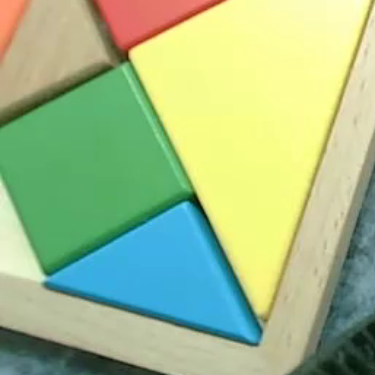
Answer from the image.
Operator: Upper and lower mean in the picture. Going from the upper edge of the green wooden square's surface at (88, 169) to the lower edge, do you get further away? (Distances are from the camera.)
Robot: no
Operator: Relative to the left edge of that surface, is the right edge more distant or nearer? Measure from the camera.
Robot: nearer
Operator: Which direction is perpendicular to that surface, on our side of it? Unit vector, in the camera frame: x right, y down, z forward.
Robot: x=-0.40, y=-0.21, z=-0.89
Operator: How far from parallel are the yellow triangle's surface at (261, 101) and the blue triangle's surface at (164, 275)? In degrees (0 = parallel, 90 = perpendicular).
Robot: 2°
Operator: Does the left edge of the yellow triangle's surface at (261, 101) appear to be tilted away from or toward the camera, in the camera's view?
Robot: away
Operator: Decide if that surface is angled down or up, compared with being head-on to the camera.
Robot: up
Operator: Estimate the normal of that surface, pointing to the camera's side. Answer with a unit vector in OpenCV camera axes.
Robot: x=-0.39, y=-0.20, z=-0.90
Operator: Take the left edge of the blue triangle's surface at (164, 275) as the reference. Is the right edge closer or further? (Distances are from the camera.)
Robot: closer
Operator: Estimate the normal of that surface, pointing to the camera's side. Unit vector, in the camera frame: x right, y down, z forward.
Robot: x=-0.40, y=-0.18, z=-0.90
